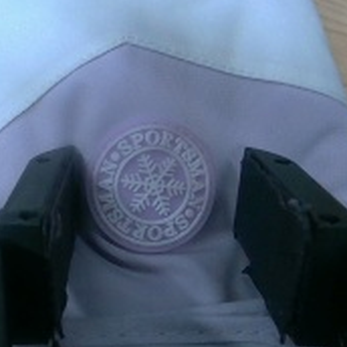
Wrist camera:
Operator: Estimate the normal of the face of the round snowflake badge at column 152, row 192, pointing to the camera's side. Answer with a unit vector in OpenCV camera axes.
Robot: [0.14, -0.08, -0.99]
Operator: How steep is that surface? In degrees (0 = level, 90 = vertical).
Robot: 16 degrees
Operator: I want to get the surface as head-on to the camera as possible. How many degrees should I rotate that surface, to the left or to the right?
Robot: turn it left by 5 degrees
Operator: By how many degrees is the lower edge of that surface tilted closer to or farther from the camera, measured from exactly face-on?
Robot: closer by 2 degrees
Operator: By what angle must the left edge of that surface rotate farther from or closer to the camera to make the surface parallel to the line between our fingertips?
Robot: 0 degrees
